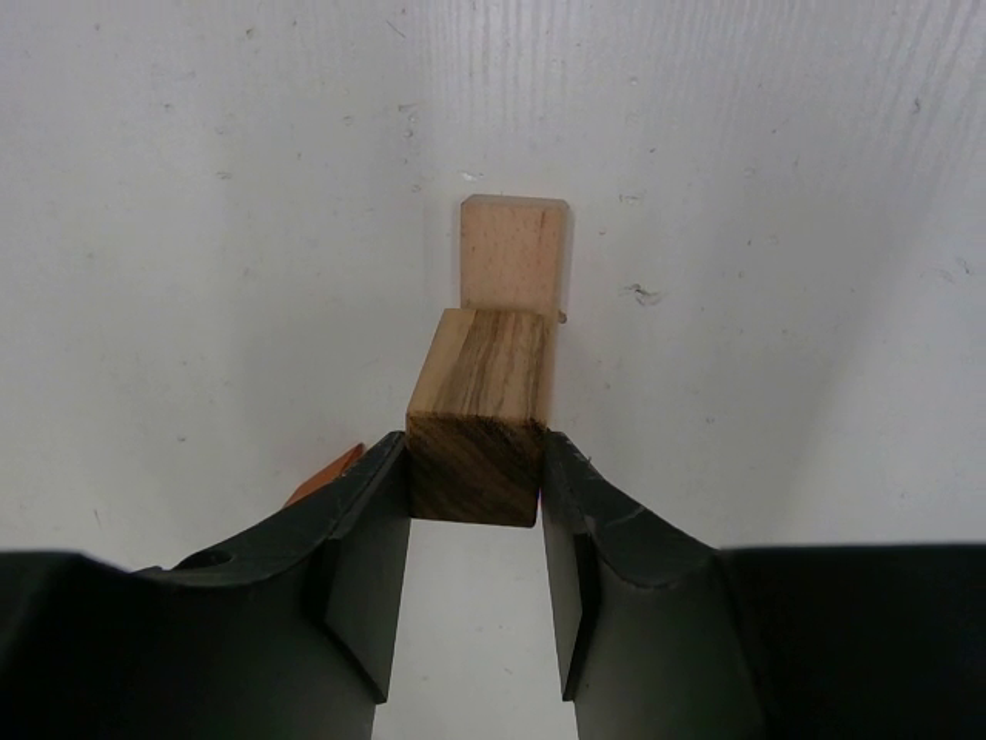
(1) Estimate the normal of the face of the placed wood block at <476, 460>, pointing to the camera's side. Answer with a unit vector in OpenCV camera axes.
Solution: [-0.14, 0.45, -0.88]
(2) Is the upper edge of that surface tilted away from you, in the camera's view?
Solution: No
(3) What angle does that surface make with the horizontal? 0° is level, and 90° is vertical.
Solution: 4°
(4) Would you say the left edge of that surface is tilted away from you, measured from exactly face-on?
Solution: Yes
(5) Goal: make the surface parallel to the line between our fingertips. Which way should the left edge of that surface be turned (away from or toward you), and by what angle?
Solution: Turn it toward me by 8°
